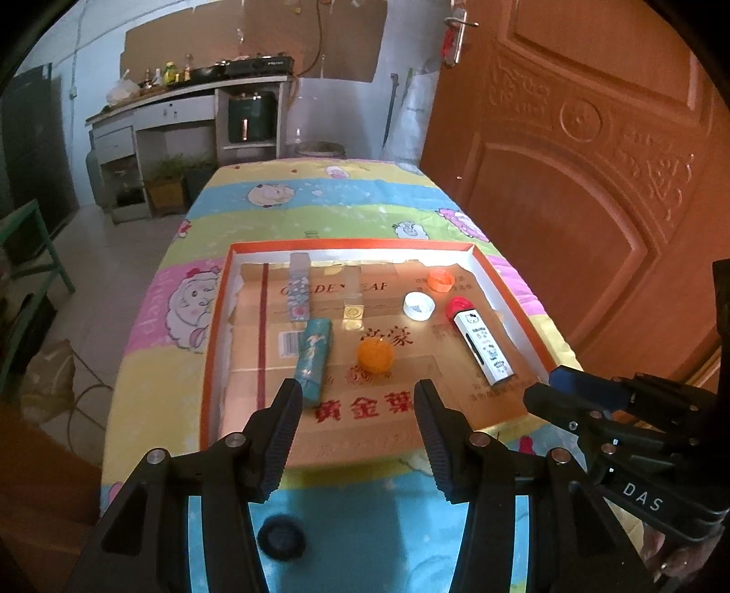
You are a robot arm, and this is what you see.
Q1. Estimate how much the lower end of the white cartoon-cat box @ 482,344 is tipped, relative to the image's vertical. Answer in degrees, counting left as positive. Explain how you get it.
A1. Ends: lower 502,382; upper 460,306
Result: -29

